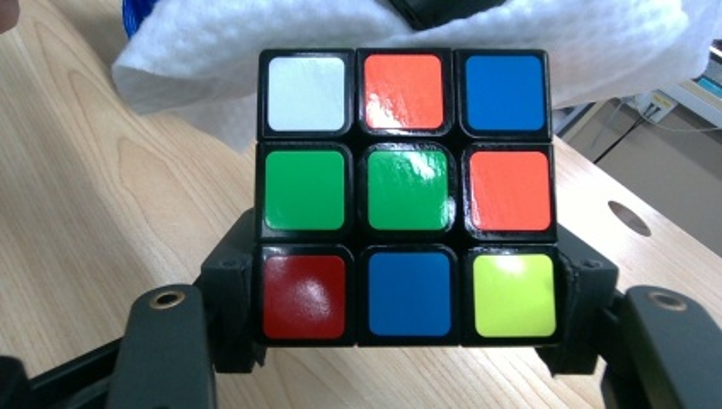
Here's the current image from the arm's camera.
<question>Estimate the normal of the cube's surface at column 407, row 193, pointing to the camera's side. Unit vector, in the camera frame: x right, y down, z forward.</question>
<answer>[-0.02, 0.02, -1.00]</answer>
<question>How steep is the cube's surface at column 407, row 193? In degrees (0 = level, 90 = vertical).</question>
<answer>54°</answer>
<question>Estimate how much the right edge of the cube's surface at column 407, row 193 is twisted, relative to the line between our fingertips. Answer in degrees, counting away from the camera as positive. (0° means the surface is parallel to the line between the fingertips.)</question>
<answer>-2</answer>
